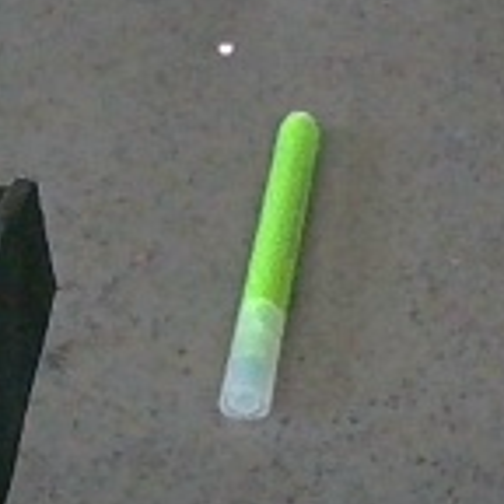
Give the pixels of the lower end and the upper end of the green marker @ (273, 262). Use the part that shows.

(240, 419) and (304, 113)

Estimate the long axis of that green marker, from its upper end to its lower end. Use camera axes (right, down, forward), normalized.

(-0.16, 0.73, -0.66)

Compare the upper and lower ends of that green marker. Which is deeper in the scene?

the upper end

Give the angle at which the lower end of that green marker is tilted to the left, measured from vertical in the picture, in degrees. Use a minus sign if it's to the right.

12

